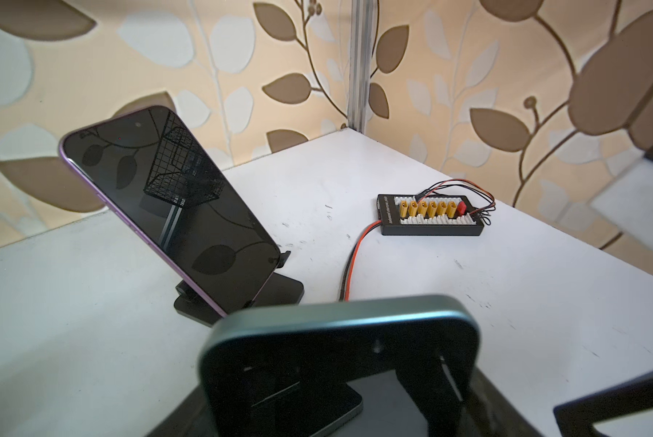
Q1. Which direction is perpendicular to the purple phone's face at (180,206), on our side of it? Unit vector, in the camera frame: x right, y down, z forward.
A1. [0.75, -0.20, -0.63]

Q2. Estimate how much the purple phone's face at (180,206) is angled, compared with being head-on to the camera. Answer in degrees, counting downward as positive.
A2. -14

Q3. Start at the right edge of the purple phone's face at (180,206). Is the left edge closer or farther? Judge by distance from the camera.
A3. closer

